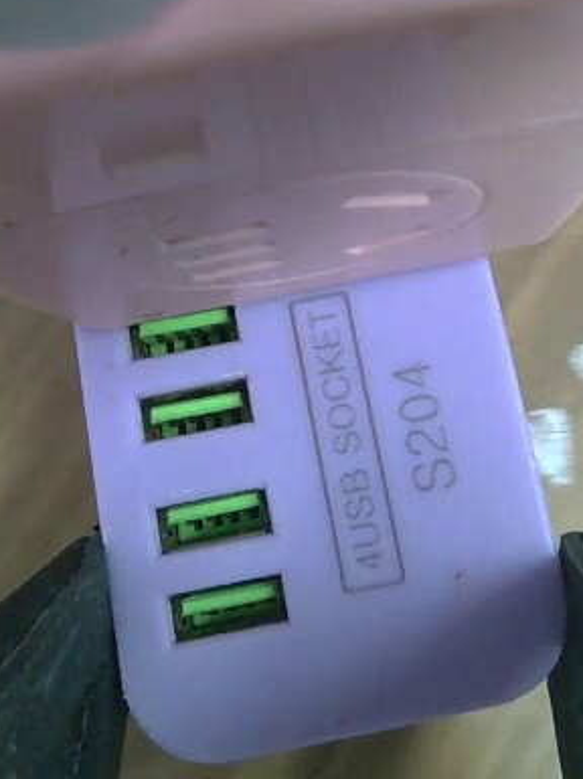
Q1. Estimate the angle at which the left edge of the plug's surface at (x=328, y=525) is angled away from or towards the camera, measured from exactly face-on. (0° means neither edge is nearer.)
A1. 2 degrees away from the camera

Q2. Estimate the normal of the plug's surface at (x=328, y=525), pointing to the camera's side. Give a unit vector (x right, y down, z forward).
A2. [-0.09, -0.04, -1.00]

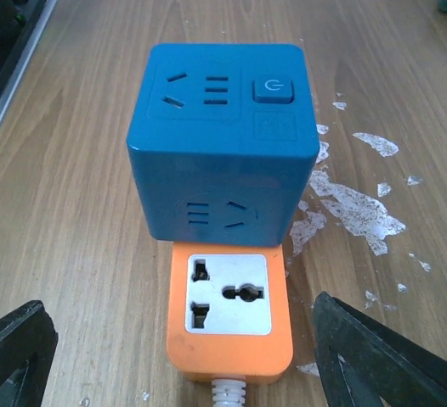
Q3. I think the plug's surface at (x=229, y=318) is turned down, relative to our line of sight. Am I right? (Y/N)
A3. N

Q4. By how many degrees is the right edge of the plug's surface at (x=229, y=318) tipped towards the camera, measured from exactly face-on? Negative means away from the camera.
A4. 0

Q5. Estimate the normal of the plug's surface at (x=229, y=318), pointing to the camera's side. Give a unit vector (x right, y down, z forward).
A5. [-0.02, -0.54, -0.84]

